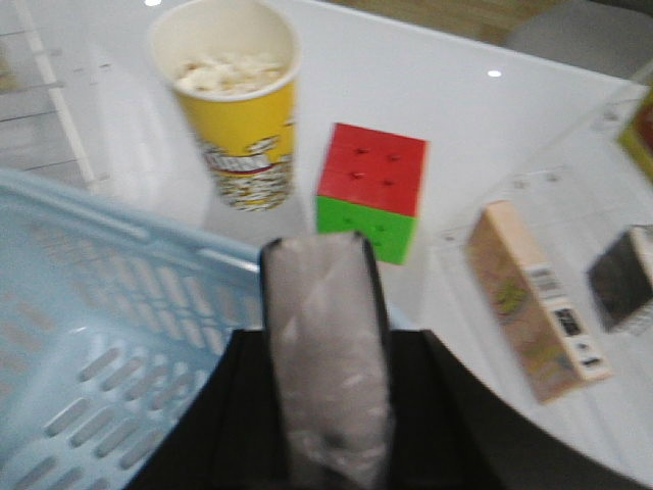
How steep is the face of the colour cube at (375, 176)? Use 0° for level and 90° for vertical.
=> 0°
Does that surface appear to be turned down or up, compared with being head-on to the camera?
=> Up
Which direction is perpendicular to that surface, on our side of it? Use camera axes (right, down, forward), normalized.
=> [0.05, -0.50, -0.86]
